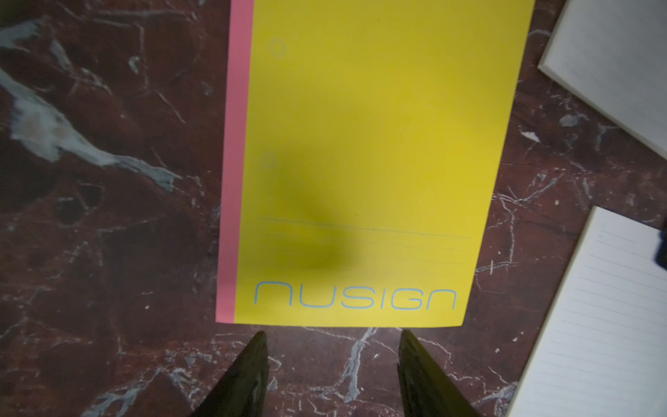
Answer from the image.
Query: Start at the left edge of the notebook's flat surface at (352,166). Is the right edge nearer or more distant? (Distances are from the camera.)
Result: More distant
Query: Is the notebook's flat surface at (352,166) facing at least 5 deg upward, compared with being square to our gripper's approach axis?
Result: Yep
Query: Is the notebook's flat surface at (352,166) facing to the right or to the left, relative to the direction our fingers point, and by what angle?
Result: 10 deg to the right
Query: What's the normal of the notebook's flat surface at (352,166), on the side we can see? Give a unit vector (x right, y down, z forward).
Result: (0.17, 0.17, -0.97)
